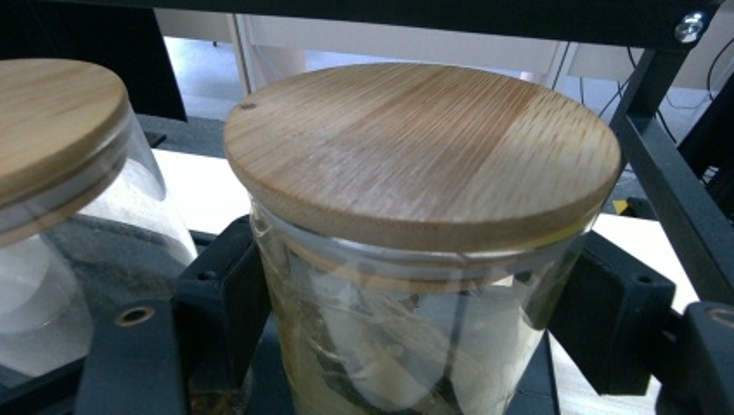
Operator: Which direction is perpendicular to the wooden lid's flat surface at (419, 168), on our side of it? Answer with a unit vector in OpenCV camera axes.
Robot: [0.00, -0.79, -0.61]
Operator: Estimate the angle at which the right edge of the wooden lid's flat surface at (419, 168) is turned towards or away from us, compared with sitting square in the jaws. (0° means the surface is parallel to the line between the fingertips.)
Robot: 0 degrees
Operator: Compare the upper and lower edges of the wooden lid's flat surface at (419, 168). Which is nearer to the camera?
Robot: the lower edge
